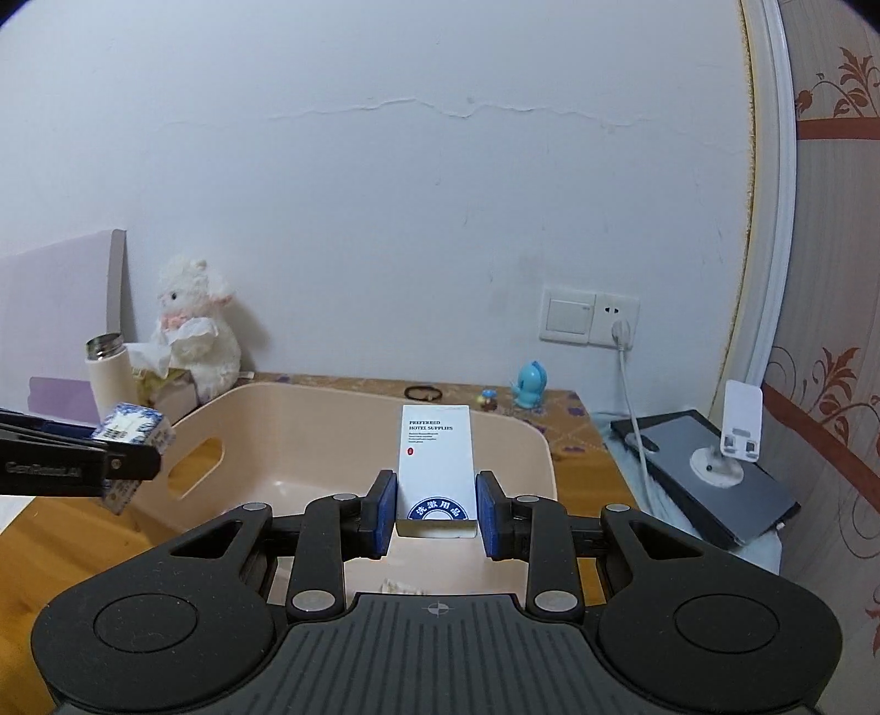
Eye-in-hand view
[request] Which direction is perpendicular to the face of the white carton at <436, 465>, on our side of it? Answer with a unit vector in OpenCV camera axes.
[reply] x=0.01, y=-0.79, z=-0.61
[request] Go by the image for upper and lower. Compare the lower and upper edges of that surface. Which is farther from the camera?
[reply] Upper.
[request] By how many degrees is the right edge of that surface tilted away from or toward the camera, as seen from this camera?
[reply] 0 deg.
